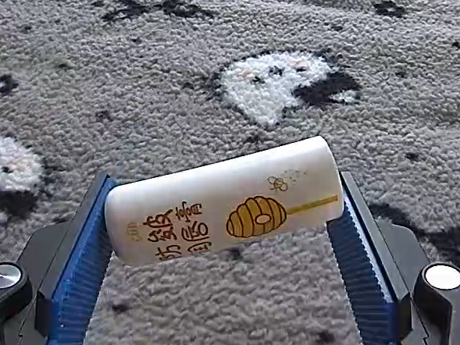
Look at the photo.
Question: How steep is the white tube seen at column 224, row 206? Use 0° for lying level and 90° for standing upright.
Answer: 9 degrees.

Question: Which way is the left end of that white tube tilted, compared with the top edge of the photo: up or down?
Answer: Down.

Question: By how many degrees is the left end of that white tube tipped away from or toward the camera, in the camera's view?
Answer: 2 degrees away.

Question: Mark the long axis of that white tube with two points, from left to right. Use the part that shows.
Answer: column 108, row 234 and column 338, row 173

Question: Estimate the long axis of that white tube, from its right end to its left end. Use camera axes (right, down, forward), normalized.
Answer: x=-0.96, y=0.26, z=0.00

